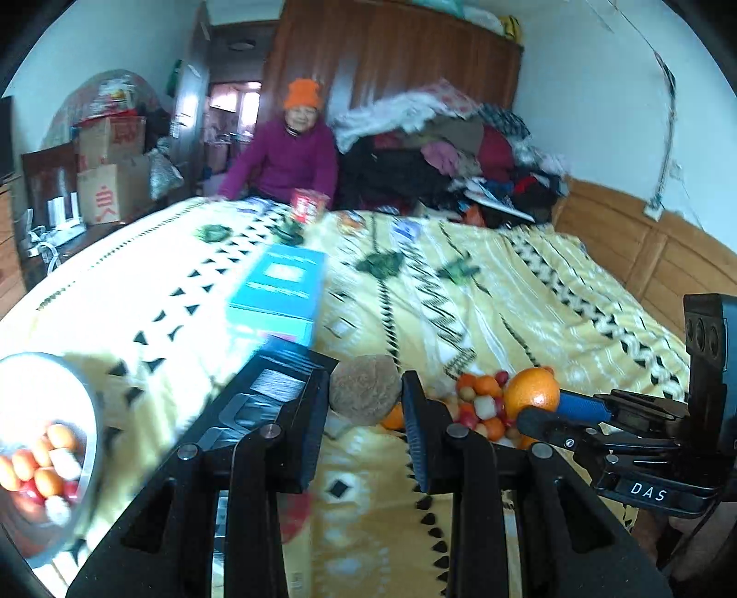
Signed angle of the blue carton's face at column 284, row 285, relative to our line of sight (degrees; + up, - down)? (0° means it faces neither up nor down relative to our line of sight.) 62
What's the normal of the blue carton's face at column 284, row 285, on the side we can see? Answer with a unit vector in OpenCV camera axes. (0.24, -0.85, -0.46)
